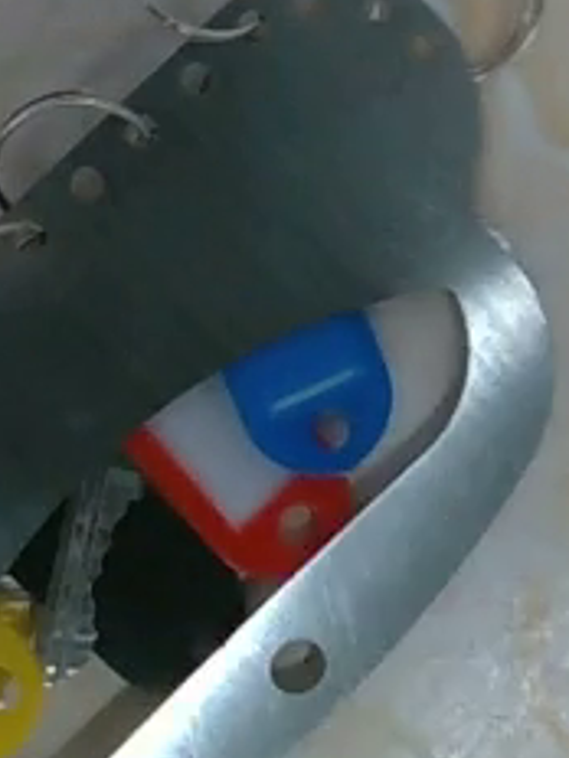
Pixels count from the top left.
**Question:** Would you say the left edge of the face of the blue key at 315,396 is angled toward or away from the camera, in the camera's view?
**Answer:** toward

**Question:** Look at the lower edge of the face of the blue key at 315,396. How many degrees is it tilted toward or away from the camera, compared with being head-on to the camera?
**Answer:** 7° away

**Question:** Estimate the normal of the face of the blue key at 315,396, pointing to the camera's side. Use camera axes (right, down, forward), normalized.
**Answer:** (0.28, 0.10, -0.96)

